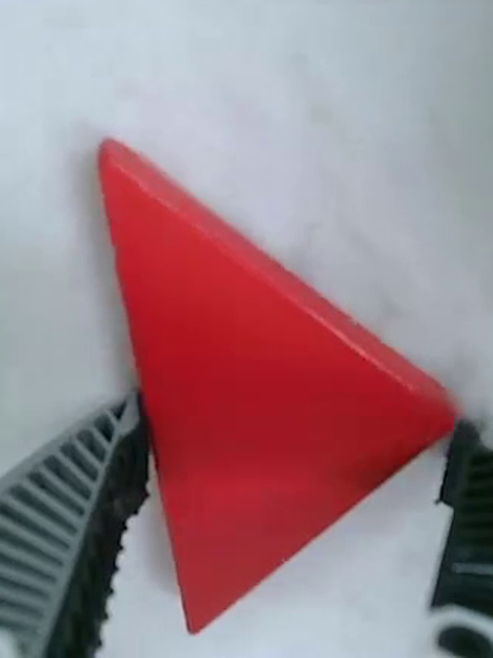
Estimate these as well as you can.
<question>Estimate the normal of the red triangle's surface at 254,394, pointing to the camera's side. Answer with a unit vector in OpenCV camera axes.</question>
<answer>[-0.03, 0.51, -0.86]</answer>
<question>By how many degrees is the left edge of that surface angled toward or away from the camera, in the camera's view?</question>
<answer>Away by 2°.</answer>
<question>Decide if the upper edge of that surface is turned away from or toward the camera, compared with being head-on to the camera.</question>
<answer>Toward.</answer>
